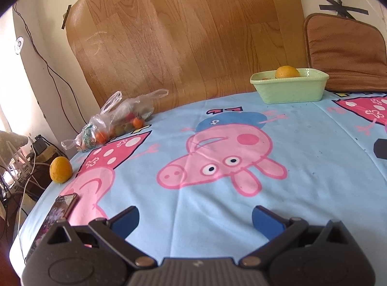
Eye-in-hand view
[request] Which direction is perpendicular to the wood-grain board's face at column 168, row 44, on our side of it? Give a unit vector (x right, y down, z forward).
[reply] x=-0.16, y=0.57, z=-0.81
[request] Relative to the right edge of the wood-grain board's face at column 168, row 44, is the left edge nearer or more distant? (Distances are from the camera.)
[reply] More distant.
